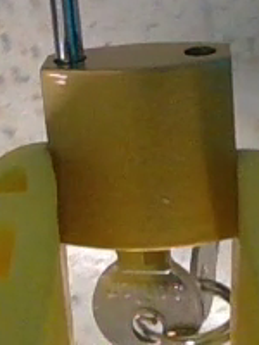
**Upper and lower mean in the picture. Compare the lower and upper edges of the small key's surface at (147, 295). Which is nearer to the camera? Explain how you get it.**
Normal (right, down, forward): [-0.12, 0.48, -0.87]
Result: upper

